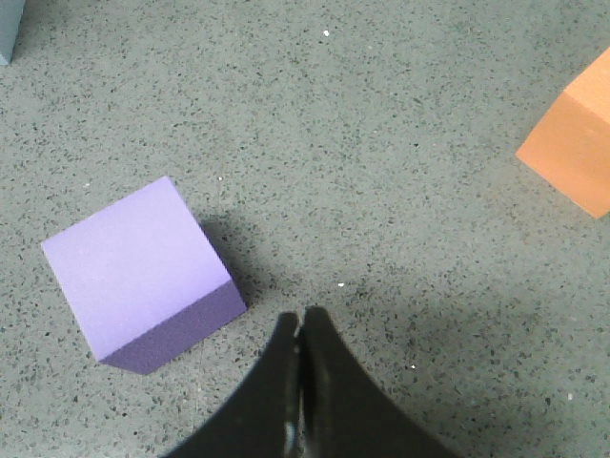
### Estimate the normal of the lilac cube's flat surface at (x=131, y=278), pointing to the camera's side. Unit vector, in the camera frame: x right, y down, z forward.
x=0.01, y=-0.37, z=-0.93

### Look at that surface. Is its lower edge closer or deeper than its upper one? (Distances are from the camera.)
Closer.

